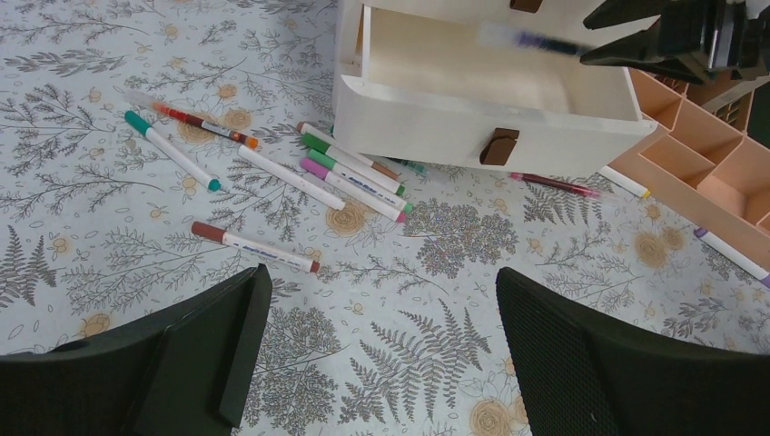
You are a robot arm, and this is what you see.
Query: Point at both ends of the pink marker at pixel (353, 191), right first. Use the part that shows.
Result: (404, 220) and (301, 161)
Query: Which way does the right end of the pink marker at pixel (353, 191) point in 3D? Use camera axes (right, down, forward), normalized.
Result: x=0.86, y=0.50, z=-0.04
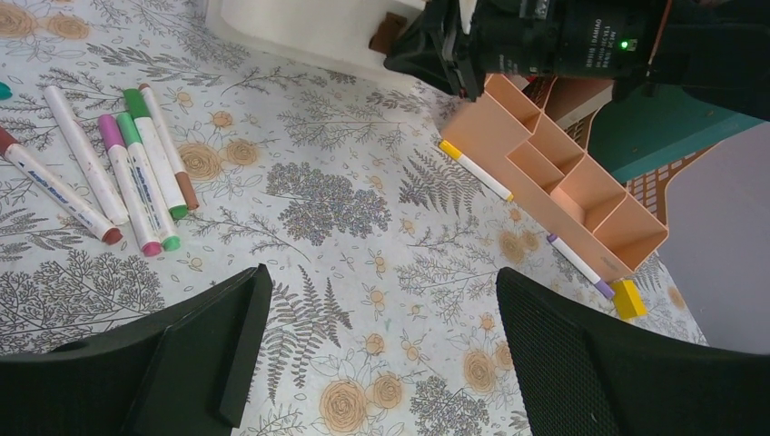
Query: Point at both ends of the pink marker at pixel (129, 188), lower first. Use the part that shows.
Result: (154, 255) and (102, 115)
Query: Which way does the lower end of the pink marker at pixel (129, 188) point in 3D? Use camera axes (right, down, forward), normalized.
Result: x=0.46, y=0.85, z=-0.24
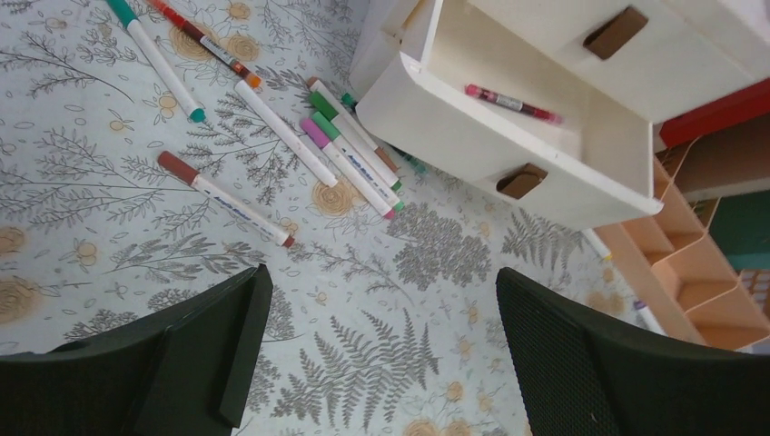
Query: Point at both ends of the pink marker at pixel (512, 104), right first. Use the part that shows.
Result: (562, 121) and (465, 87)
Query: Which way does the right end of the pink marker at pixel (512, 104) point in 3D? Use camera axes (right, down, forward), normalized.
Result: x=0.91, y=0.15, z=0.39
